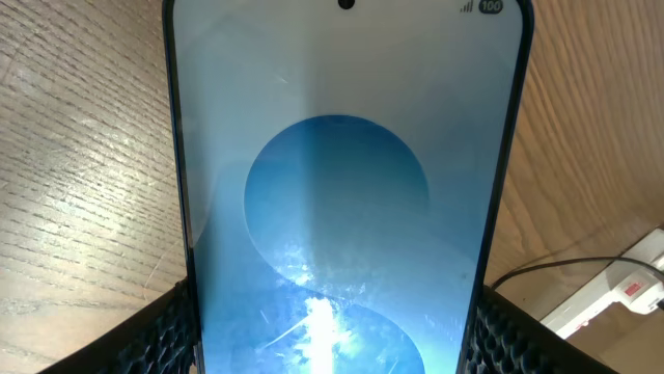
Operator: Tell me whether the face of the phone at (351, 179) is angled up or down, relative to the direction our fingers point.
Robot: up
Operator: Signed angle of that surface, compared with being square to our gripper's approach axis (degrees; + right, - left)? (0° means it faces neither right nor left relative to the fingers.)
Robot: -1
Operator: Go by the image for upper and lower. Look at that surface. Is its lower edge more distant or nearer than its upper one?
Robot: more distant
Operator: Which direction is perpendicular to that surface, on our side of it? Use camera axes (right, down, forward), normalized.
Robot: x=-0.02, y=0.29, z=-0.96
